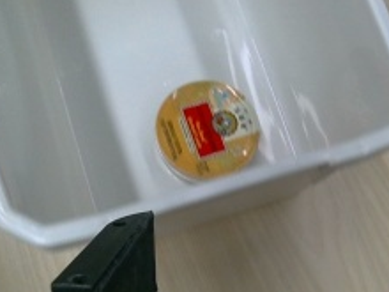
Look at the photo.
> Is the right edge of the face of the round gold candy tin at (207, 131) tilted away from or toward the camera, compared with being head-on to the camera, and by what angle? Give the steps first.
Normal (right, down, forward): [0.02, -0.33, -0.94]
Result: 3 deg away from the camera
